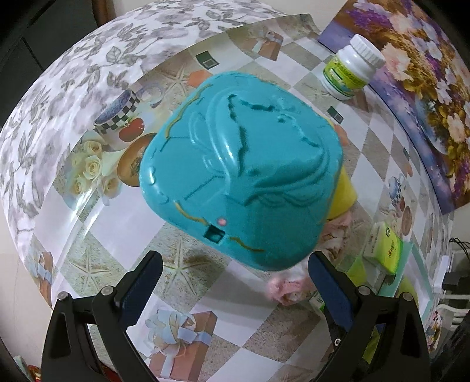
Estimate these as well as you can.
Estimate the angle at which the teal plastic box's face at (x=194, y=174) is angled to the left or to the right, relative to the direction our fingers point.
7° right.
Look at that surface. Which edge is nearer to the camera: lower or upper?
Lower.
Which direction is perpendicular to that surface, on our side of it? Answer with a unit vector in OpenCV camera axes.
[0.14, -0.14, -0.98]
